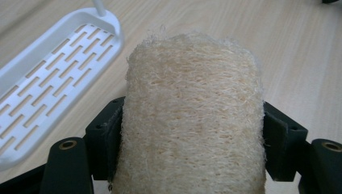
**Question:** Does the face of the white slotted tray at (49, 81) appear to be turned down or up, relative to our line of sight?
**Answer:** Up.

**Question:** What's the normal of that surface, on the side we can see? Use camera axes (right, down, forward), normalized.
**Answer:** [-0.01, -0.41, -0.91]

